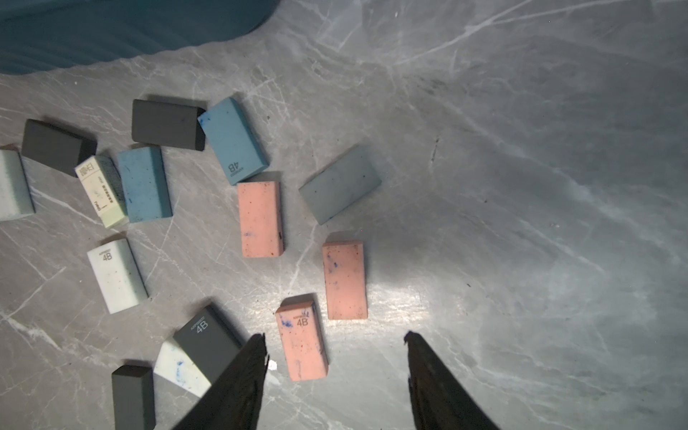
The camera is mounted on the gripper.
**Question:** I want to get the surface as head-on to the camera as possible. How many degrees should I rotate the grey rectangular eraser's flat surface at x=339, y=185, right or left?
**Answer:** Turn it 5 deg right.

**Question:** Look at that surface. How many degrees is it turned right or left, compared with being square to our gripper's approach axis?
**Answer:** 6 deg left.

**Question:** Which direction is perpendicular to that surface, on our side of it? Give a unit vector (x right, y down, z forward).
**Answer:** (-0.08, 0.12, -0.99)

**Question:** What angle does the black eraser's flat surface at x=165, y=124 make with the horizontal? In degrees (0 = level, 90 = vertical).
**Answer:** 2 deg.

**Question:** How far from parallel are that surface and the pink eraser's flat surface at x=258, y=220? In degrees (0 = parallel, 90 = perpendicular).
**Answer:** 2 deg.

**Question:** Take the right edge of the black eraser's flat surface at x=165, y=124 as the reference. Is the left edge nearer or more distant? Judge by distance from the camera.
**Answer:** More distant.

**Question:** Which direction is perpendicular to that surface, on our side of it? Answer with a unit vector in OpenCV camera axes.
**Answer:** (-0.09, 0.13, -0.99)

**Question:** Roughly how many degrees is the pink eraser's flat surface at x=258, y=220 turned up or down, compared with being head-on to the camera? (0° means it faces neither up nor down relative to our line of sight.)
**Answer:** 8 deg down.

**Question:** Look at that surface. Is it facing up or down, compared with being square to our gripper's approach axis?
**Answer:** Up.

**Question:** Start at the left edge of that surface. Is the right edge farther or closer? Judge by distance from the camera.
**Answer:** Closer.

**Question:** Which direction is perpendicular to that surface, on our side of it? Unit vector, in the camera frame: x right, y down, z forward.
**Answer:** (-0.08, 0.11, -0.99)

